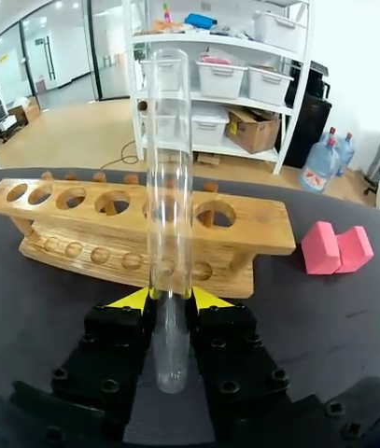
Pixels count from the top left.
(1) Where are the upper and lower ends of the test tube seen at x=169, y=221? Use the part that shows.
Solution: x=169, y=48 and x=173, y=393
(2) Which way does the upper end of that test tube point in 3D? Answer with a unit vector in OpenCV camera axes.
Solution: x=-0.01, y=-1.00, z=-0.02
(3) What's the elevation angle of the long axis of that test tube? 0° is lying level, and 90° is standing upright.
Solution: 38°
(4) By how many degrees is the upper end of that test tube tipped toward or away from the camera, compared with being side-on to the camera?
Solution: 1° toward the camera
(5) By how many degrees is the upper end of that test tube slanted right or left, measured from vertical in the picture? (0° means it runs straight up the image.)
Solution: 1° left
